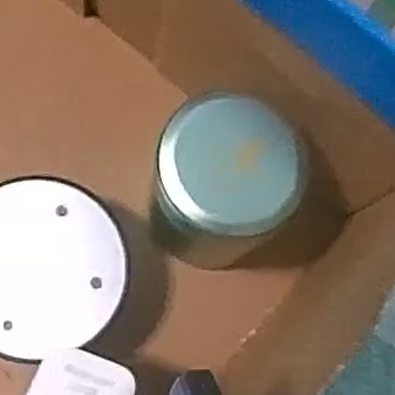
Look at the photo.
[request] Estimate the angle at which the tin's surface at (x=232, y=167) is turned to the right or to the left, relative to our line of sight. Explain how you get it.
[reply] Normal (right, down, forward): [0.11, -0.23, -0.97]
Result: To the right by 9 degrees
